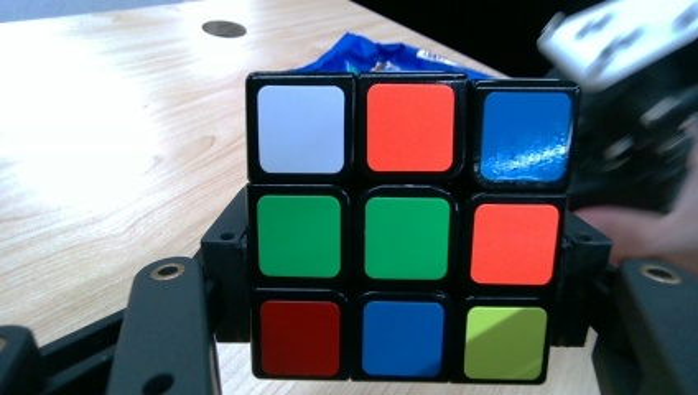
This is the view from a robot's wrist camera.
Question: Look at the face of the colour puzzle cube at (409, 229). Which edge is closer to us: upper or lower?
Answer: upper

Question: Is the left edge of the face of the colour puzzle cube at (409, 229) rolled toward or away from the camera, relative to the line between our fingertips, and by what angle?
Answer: 3° away

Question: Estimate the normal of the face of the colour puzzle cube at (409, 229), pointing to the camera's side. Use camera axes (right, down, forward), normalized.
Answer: x=-0.05, y=0.13, z=-0.99

